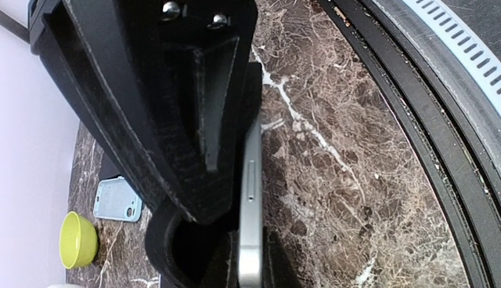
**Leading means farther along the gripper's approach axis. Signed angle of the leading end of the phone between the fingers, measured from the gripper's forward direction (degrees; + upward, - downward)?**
11

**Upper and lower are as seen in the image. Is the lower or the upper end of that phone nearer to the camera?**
Lower.

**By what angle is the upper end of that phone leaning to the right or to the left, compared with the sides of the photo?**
Right by 1 degree.

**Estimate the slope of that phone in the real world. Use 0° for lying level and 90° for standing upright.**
21 degrees.

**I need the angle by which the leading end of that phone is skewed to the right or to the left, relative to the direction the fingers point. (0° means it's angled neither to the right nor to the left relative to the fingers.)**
Right by 2 degrees.

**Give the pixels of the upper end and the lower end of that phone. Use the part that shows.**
(252, 117) and (248, 287)

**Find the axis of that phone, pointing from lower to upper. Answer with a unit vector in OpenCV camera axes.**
x=0.02, y=-0.70, z=0.71

